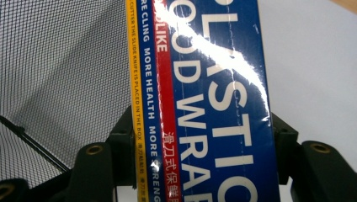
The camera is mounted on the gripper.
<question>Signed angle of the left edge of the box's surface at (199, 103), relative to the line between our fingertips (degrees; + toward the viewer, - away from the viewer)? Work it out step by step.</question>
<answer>Normal (right, down, forward): [0.03, -0.04, -1.00]
Line between the fingertips: [1.00, 0.01, 0.01]
Result: 1</answer>
